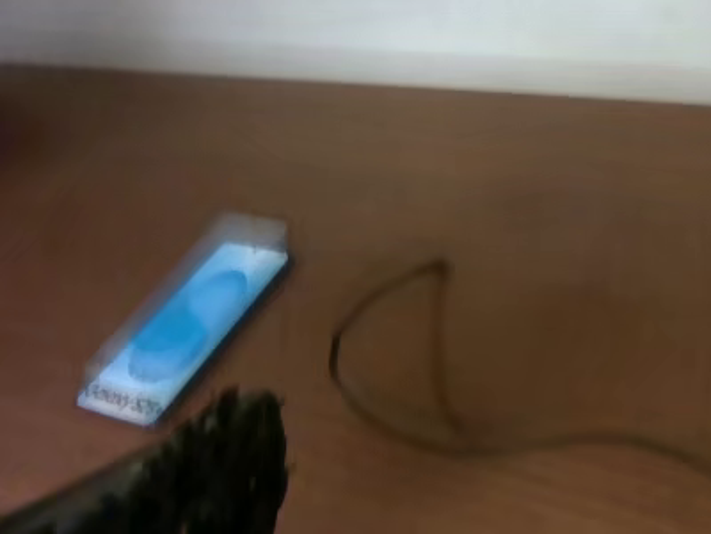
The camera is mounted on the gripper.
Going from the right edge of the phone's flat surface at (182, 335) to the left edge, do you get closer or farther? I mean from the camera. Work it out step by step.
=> Normal (right, down, forward): [-0.34, -0.65, -0.68]
Result: farther
